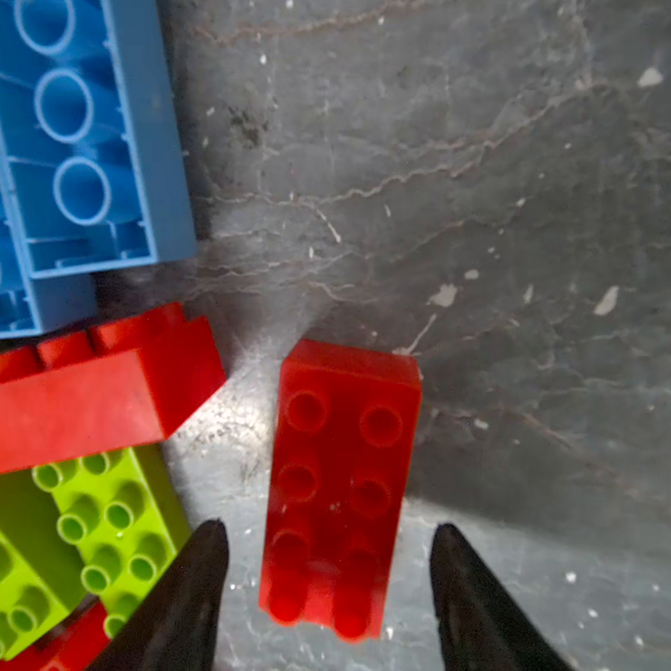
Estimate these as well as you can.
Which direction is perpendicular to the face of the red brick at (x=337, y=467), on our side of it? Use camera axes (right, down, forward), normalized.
x=-0.07, y=0.16, z=-0.98

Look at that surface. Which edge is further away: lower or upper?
lower

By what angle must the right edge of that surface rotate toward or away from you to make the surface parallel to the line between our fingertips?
turn it away from me by 5 deg

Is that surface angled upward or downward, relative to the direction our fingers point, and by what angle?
up by 21 deg

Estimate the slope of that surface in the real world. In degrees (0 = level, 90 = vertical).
7 deg

